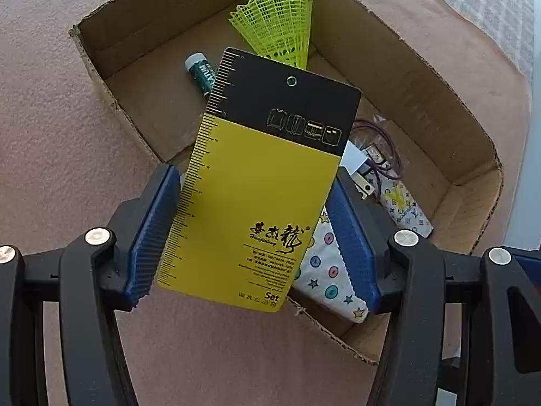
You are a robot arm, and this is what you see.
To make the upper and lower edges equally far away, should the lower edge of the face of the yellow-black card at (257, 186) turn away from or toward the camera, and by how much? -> turn it 14° toward the camera
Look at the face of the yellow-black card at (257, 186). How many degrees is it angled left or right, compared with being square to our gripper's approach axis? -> 5° left
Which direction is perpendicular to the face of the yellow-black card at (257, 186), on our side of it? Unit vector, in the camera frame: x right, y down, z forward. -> x=-0.01, y=0.30, z=-0.95
